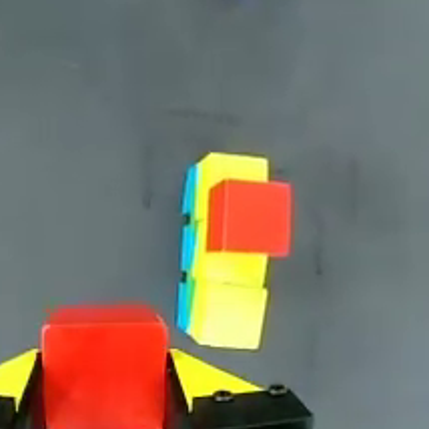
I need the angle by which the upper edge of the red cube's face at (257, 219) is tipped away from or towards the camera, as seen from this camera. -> away by 4 degrees
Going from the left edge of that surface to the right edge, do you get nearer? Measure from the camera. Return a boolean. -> false
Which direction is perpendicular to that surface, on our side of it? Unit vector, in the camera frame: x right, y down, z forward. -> (0.25, -0.08, -0.97)
